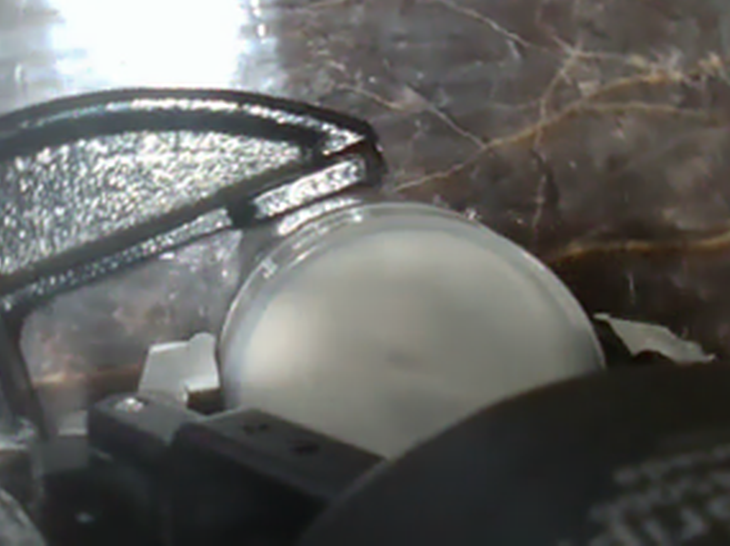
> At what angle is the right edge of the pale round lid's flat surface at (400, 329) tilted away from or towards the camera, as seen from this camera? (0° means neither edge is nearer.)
7° away
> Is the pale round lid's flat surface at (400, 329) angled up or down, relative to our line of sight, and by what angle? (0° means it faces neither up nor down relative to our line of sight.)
6° down
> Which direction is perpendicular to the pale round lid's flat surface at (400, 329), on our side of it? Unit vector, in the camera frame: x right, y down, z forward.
[0.10, 0.06, -0.99]
